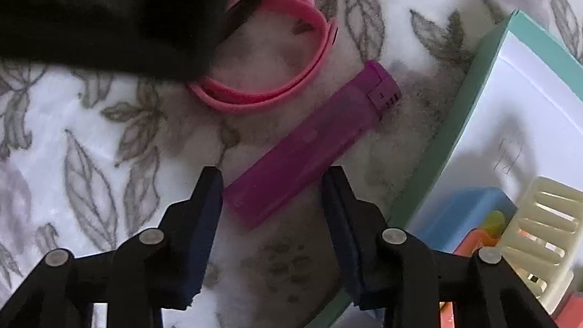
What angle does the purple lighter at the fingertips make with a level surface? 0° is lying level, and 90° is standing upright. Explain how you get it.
Ends: left (234, 215); right (388, 72)
Axis, right to left (right, down, forward): [-0.74, 0.67, -0.04]
Up: [0.01, -0.02, -1.00]
Result: 1 degree

